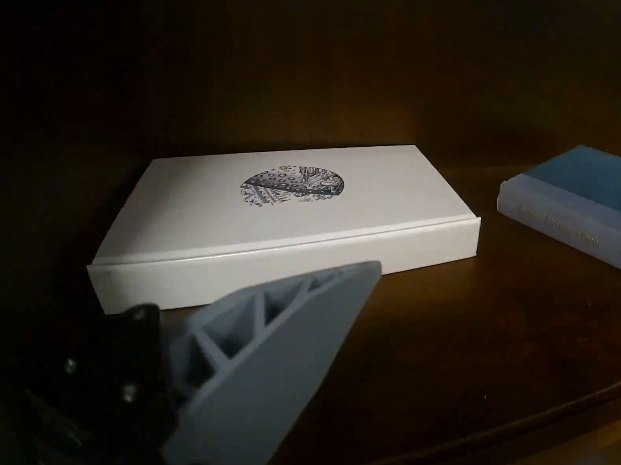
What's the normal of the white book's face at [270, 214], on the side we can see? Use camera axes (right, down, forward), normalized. [-0.08, -0.84, -0.53]
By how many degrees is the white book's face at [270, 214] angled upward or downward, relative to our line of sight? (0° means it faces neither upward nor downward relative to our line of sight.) 61 degrees upward
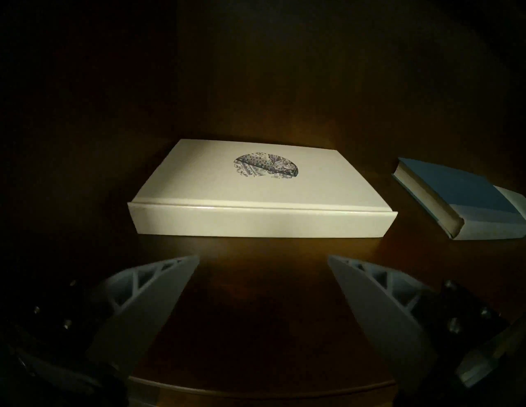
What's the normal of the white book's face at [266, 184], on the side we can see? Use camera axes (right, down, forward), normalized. [0.10, -0.80, -0.60]
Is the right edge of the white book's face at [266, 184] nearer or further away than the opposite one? further away
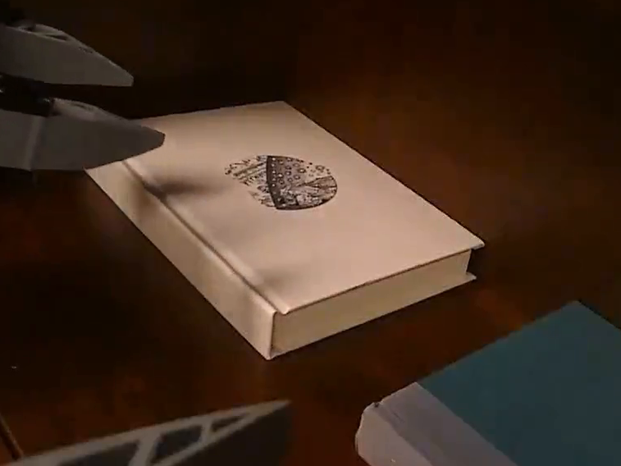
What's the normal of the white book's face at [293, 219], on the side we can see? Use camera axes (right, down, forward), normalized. [0.11, -0.84, -0.53]
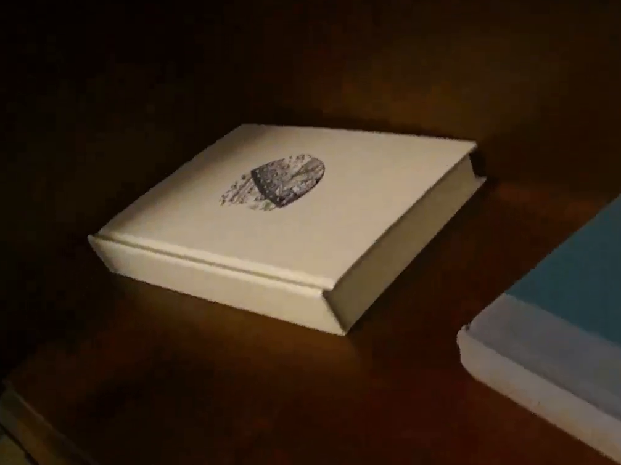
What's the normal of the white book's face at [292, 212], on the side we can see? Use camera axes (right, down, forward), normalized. [-0.38, -0.79, -0.48]
